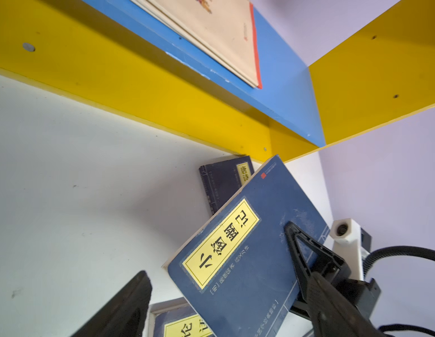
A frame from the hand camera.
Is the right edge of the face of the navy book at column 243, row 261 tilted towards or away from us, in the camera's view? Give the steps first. Normal (right, down, forward): (0.40, -0.31, -0.87)
Result: away
